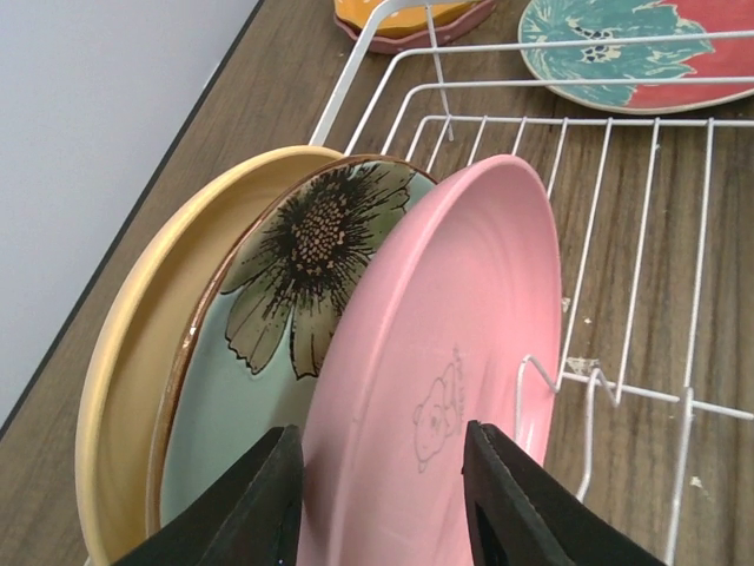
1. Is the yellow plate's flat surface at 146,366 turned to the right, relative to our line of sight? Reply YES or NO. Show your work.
Normal (right, down, forward): [0.83, 0.06, -0.55]
Result: YES
